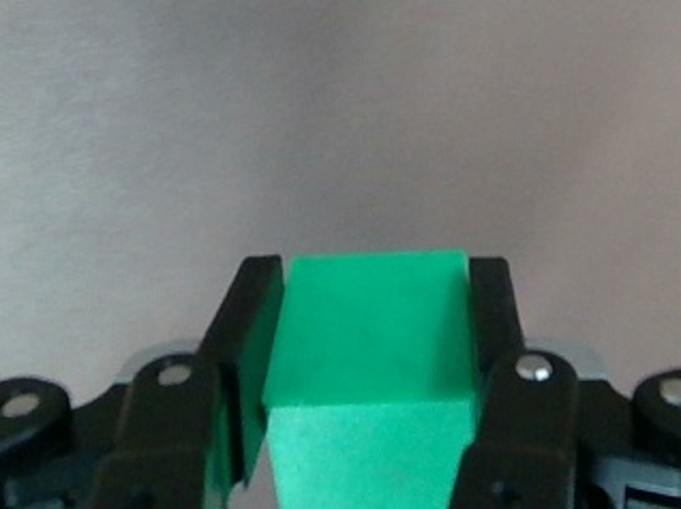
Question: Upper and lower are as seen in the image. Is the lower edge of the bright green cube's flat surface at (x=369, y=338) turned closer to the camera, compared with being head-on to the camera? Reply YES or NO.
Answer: YES

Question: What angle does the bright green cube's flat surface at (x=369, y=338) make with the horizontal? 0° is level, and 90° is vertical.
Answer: 89°

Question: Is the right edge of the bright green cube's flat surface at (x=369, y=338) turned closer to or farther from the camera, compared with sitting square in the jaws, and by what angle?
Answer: 2° closer

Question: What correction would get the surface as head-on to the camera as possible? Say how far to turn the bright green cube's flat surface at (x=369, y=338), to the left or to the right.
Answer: turn it 7° right

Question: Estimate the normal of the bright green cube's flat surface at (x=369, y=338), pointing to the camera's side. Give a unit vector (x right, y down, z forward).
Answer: x=-0.11, y=-0.72, z=-0.69

